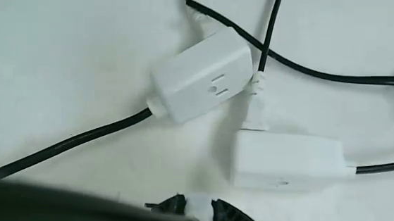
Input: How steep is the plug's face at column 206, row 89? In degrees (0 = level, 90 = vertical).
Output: 73°
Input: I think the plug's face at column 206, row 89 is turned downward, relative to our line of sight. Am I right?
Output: Yes
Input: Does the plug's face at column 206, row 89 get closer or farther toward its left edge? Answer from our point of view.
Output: Closer
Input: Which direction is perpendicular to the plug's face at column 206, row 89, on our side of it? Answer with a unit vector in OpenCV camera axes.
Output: (0.41, 0.66, -0.63)
